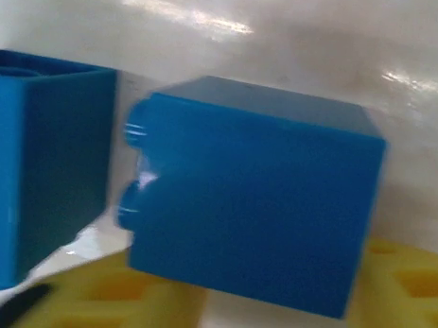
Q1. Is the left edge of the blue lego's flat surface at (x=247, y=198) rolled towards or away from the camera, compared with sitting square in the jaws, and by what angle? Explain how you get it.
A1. Normal (right, down, forward): x=-0.24, y=0.32, z=-0.92
Line between the fingertips: x=0.99, y=0.01, z=-0.15
Result: 5° away from the camera.

